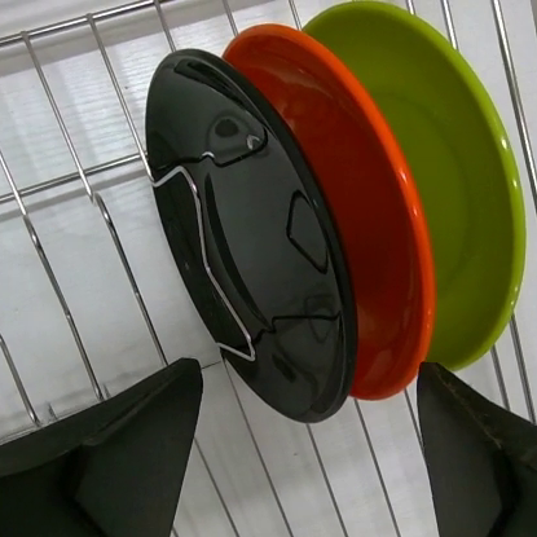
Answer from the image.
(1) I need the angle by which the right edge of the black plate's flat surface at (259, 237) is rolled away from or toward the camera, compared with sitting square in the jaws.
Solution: 49° toward
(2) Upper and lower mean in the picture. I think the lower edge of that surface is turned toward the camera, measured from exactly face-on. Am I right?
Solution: No
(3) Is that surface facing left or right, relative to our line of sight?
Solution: Left
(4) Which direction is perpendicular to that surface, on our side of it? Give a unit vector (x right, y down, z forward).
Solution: [-0.82, 0.34, -0.46]
